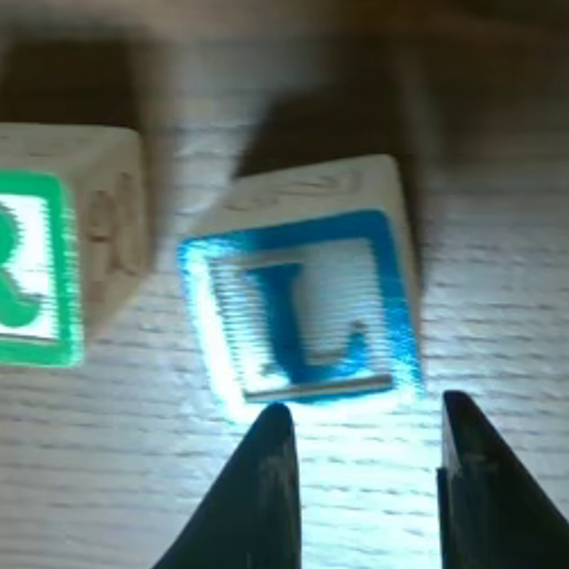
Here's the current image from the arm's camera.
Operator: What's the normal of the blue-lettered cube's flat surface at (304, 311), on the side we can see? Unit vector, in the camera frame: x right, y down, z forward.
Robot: [-0.16, 0.36, -0.92]
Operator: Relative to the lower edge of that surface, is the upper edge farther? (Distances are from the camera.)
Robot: no
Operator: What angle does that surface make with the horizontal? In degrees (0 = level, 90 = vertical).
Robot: 2°
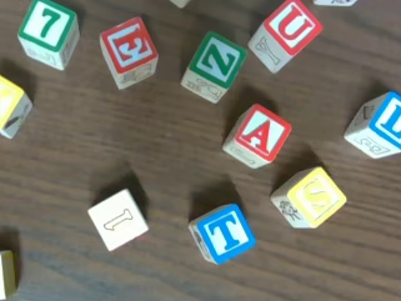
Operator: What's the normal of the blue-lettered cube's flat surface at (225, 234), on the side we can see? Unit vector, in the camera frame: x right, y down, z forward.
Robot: [0.23, -0.17, -0.96]
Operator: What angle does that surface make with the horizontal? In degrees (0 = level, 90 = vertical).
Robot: 1°
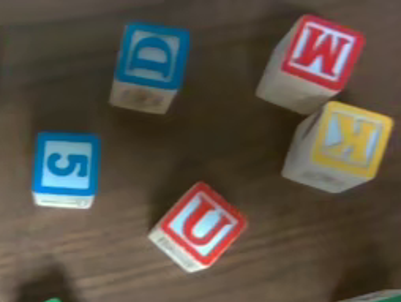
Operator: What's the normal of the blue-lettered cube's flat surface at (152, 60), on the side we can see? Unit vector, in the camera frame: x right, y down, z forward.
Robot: [0.23, -0.30, -0.92]
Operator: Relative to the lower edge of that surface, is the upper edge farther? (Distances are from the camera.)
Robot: yes
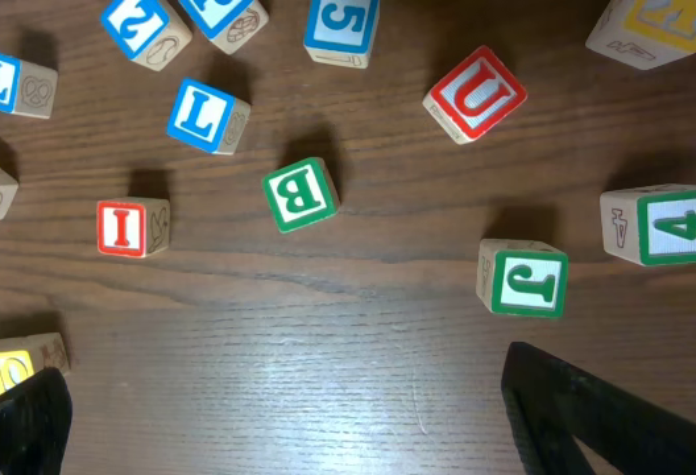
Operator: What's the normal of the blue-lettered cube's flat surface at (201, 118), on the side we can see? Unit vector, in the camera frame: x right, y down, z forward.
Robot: [-0.07, 0.15, -0.99]
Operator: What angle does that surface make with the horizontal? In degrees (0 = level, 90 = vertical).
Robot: 1°
